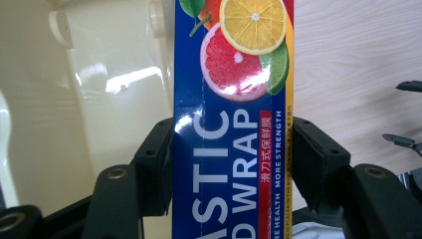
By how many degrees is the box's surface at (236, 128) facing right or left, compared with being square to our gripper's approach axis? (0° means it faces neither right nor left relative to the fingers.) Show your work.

Normal (right, down, forward): x=0.06, y=-0.02, z=-1.00
Fingers: x=0.00, y=-0.30, z=0.95
Result: 3 degrees right

